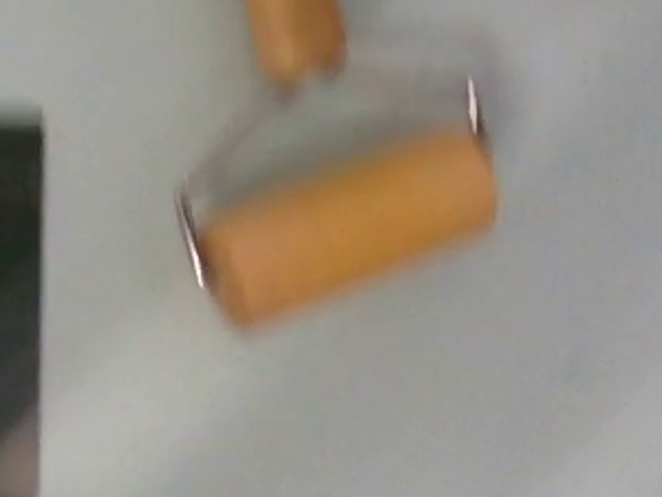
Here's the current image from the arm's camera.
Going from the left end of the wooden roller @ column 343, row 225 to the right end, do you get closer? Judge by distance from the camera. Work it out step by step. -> Ends: right column 491, row 162; left column 209, row 283
Axis, left to right (right, down, forward): (0.84, -0.35, 0.42)
Result: No
